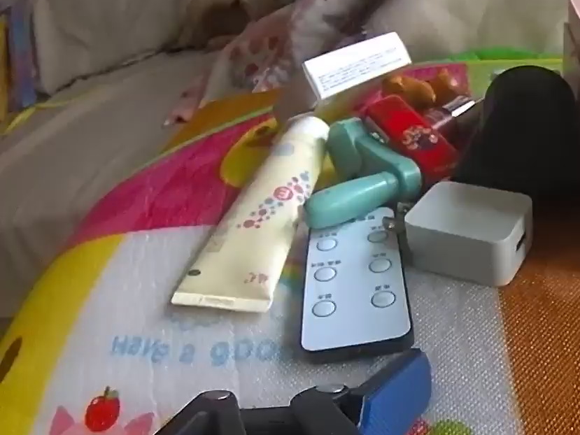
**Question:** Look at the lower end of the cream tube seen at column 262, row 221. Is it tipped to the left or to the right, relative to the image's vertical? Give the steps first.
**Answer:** Ends: lower column 214, row 328; upper column 319, row 118
Result: Left.

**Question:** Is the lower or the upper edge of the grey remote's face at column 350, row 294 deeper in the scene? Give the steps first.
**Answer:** Normal (right, down, forward): (-0.26, -0.82, -0.50)
Result: Upper.

